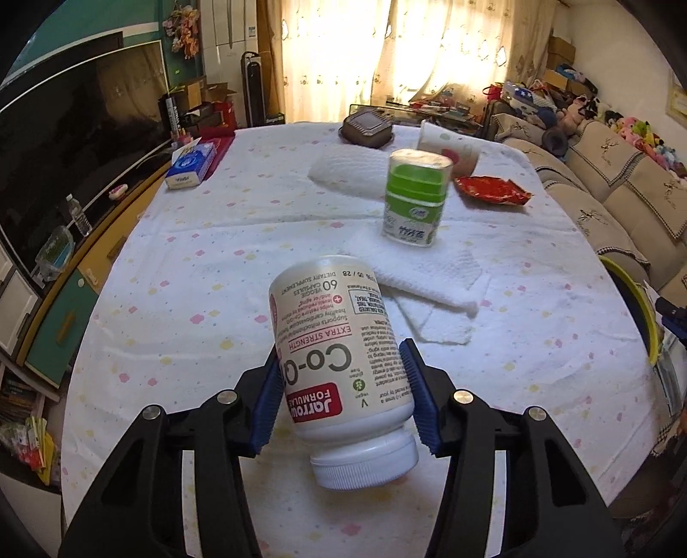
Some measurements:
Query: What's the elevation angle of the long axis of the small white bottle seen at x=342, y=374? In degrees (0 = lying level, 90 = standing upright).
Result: 12 deg
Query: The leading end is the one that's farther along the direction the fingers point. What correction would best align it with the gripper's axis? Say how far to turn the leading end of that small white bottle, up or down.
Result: turn it down by 48 deg
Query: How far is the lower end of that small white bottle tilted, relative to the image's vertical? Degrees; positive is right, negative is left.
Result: 13
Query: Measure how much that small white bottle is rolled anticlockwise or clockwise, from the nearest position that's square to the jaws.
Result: anticlockwise by 16 deg
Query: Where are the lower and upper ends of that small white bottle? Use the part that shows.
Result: x=369, y=487 and x=317, y=257
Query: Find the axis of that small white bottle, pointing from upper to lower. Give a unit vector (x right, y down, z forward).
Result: (0.22, 0.87, -0.44)
